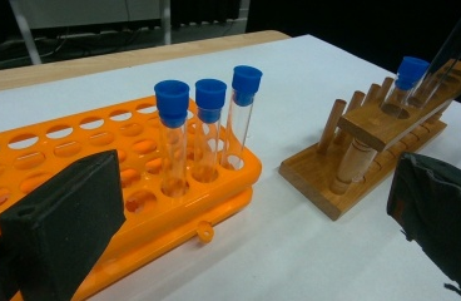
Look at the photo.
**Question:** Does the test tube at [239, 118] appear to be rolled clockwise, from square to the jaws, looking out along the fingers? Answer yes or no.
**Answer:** yes

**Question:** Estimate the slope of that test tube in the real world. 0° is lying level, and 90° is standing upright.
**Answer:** 88 degrees

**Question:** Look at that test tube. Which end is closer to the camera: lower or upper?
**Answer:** upper

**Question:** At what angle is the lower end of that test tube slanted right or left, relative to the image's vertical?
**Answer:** 12 degrees left

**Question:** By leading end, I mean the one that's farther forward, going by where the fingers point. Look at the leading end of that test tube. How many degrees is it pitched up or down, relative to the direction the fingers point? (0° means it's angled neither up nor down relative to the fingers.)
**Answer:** 67 degrees down

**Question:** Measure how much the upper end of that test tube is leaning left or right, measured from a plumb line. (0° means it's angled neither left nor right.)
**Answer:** 1 degree right

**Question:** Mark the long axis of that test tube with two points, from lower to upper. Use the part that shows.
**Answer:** [229, 168] and [250, 66]

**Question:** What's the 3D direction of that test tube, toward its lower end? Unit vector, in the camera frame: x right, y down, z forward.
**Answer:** (-0.15, 0.76, 0.64)

